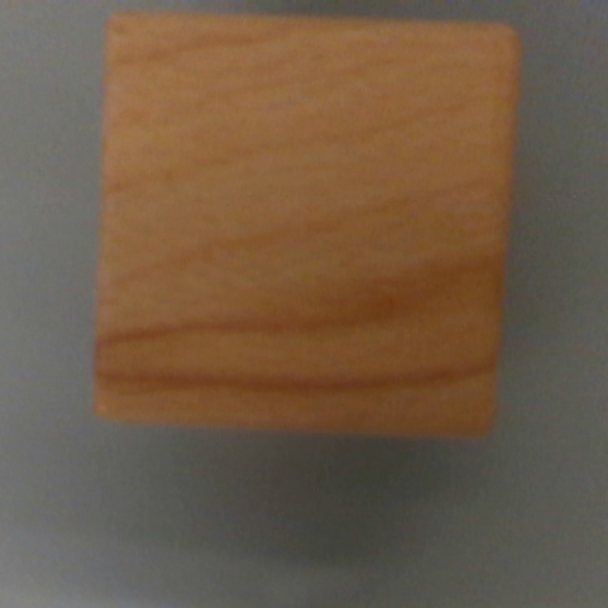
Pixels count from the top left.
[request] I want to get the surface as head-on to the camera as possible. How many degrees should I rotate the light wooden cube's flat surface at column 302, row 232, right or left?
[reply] Turn it left by 2°
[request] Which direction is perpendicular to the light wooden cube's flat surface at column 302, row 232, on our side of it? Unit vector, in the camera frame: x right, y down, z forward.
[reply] [0.04, -0.02, -1.00]
